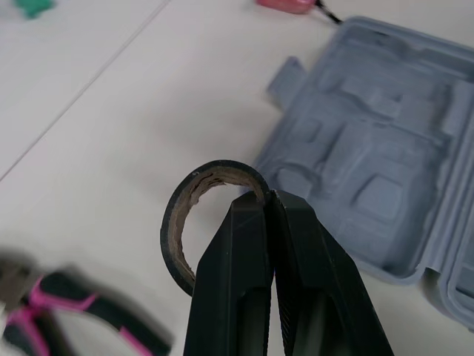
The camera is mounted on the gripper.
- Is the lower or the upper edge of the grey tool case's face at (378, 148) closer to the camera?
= Lower
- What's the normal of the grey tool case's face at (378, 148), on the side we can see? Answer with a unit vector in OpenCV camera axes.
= (-0.11, -0.42, -0.90)
